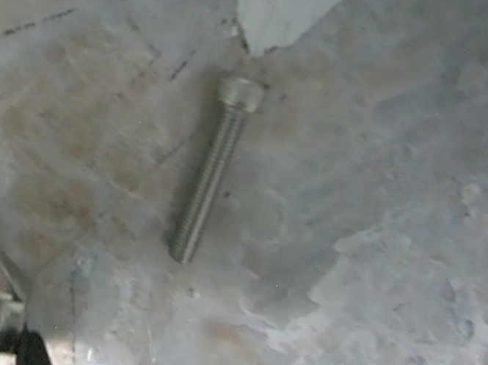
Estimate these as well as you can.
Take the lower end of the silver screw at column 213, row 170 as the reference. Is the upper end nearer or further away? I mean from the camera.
nearer
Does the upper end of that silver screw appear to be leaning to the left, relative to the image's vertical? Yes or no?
no
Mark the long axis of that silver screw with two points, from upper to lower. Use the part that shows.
column 249, row 79 and column 177, row 261
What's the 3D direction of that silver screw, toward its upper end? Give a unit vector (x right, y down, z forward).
[0.39, -0.90, -0.17]
